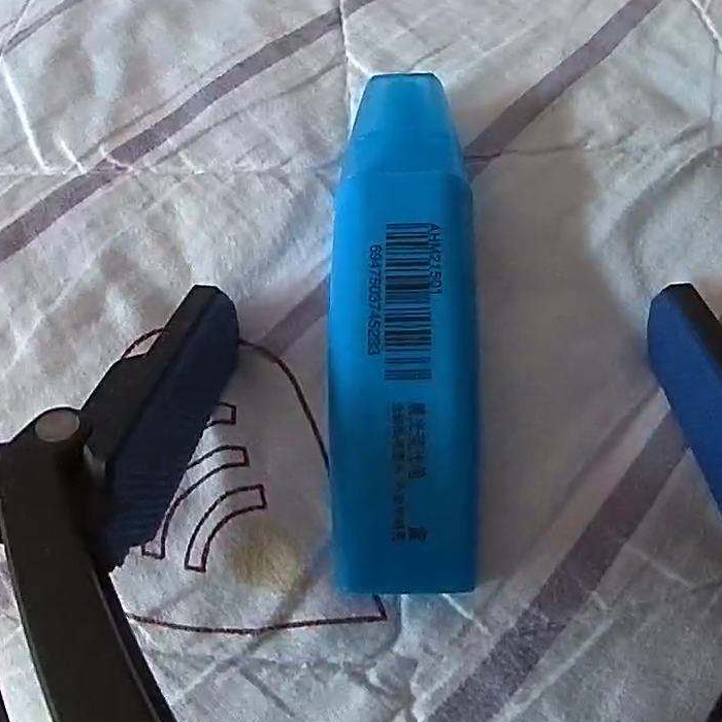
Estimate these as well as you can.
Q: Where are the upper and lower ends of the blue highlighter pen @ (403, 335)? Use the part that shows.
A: (404, 73) and (406, 593)
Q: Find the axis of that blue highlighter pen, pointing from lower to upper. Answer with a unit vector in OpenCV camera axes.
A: [0.03, -0.96, 0.27]
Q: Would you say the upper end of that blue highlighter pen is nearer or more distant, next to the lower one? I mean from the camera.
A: more distant
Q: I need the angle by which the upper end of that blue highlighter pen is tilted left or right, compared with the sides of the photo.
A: 0°
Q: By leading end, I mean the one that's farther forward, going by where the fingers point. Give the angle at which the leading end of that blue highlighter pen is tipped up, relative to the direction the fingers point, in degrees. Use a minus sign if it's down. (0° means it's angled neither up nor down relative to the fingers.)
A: 38
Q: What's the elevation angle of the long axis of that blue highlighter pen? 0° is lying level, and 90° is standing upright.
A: 6°
